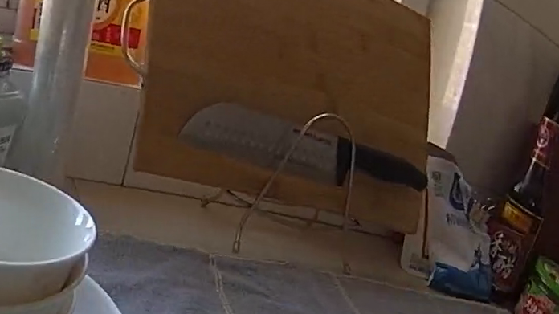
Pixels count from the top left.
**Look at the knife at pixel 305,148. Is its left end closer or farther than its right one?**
closer

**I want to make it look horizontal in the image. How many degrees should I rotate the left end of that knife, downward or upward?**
turn it 13 deg down

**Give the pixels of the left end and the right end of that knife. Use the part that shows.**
181,123 and 426,181

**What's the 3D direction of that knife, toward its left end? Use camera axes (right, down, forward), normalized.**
[-0.88, -0.15, -0.46]

